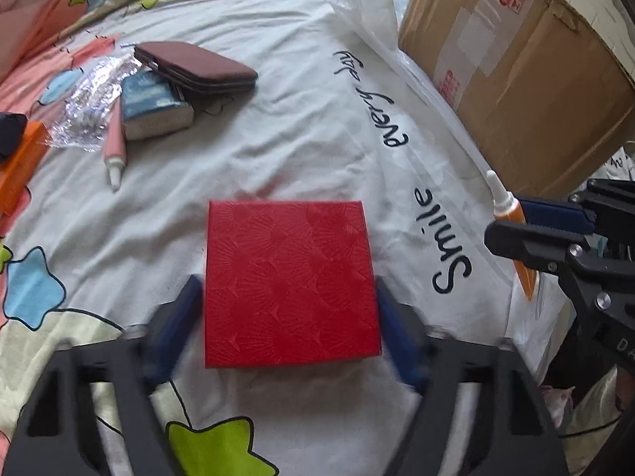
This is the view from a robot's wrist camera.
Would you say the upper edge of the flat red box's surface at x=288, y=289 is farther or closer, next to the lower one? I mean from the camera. Farther
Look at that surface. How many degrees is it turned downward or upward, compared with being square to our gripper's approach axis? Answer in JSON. {"direction": "up", "degrees": 41}
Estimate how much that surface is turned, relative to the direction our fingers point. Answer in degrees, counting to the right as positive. 6
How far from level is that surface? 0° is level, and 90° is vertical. 2°
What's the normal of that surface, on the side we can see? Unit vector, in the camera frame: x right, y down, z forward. (0.21, -0.33, -0.92)
